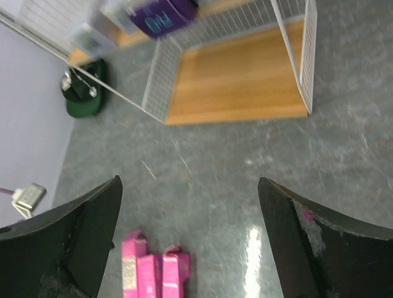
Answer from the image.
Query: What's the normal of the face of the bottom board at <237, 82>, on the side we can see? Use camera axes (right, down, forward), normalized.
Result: [-0.52, -0.30, -0.80]
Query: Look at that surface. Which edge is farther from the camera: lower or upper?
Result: the upper edge
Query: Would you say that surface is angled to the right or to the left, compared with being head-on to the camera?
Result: to the left
